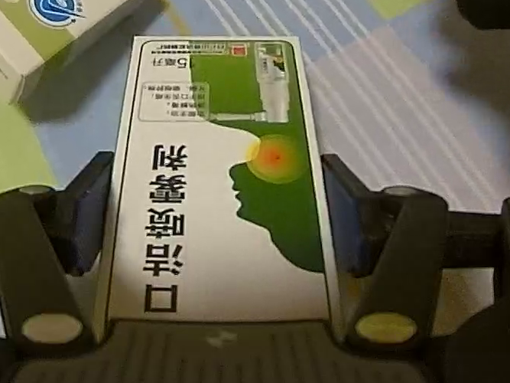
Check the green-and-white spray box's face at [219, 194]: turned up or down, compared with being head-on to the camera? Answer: up
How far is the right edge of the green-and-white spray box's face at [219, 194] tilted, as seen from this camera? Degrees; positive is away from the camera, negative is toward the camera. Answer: 0
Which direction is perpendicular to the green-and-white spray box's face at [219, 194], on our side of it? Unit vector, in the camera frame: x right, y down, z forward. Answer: (0.05, -0.57, -0.82)
